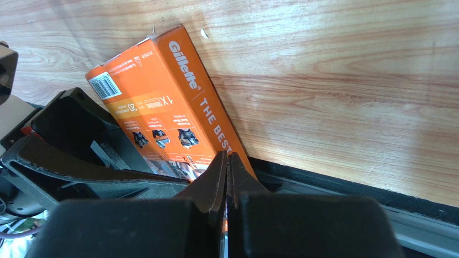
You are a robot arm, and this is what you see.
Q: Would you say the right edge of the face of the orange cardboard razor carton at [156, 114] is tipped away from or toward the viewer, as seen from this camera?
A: Toward.
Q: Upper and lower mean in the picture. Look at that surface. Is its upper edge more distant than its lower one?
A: No.
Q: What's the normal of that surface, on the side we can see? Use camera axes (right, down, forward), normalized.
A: (-0.48, 0.59, -0.65)
